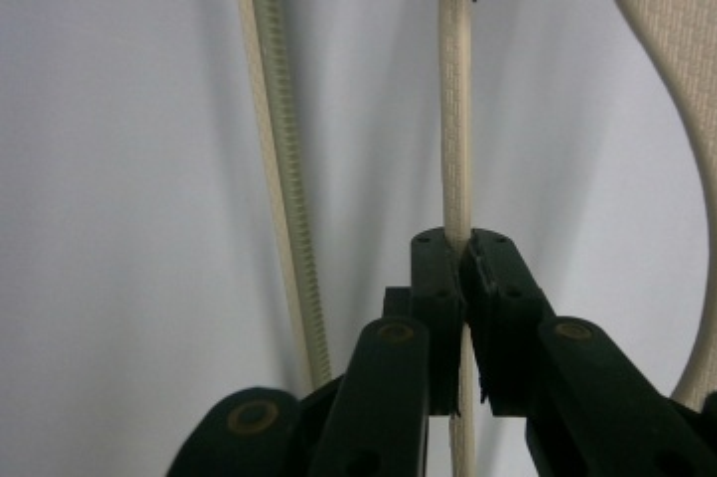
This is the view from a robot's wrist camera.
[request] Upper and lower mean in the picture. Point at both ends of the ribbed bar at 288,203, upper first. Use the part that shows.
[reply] 257,0 and 317,387
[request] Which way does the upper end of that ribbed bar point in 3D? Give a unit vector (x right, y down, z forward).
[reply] x=-0.12, y=-0.97, z=-0.22
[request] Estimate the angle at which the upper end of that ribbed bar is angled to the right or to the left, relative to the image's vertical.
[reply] 9 degrees to the left
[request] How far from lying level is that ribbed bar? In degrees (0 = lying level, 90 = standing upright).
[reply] 0 degrees
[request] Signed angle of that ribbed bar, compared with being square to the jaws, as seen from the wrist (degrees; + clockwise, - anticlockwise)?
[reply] -5
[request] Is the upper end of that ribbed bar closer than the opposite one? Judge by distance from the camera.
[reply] Yep
